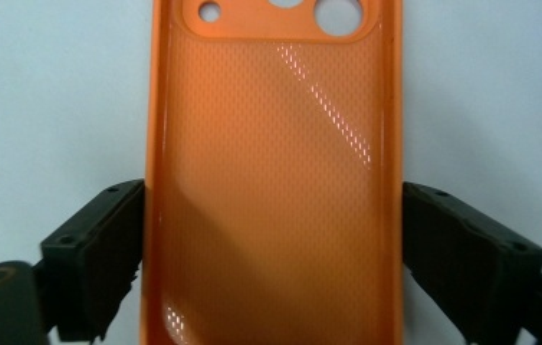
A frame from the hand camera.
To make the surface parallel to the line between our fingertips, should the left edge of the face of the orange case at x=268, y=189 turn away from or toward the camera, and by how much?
Turn it 1 degree toward the camera
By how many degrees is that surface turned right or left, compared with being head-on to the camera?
4 degrees right
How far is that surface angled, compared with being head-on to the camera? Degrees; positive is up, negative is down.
4
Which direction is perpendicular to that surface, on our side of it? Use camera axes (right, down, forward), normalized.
[0.08, -0.12, -0.99]
